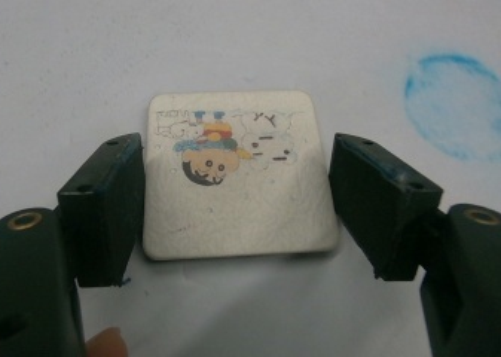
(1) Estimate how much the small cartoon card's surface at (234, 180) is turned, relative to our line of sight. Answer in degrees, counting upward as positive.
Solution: 22
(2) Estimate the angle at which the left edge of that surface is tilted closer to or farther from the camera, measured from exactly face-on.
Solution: 3° closer
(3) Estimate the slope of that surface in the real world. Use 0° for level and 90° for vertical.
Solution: 1°
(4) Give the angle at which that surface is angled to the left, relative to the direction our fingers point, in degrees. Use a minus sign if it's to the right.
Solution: -1
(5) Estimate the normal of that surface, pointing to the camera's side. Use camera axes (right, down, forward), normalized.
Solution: (0.09, -0.39, -0.92)
